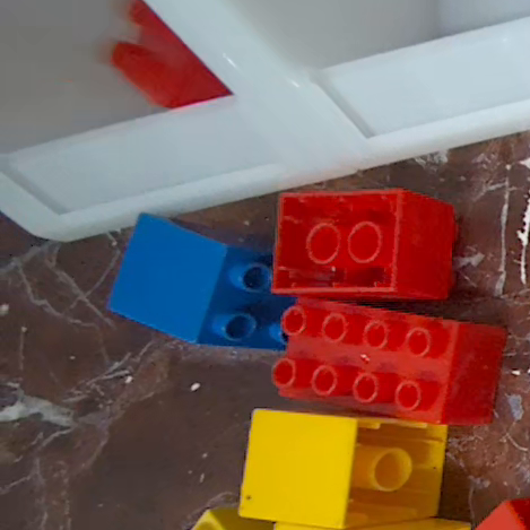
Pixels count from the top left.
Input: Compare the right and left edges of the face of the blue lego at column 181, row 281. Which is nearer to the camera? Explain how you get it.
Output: Normal (right, down, forward): [-0.81, -0.13, -0.58]
Result: the right edge
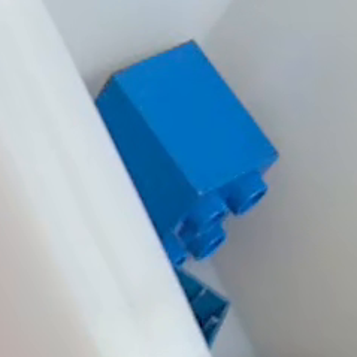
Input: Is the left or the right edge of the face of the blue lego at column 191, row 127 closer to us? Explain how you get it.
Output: Normal (right, down, forward): [0.48, -0.60, -0.64]
Result: the left edge
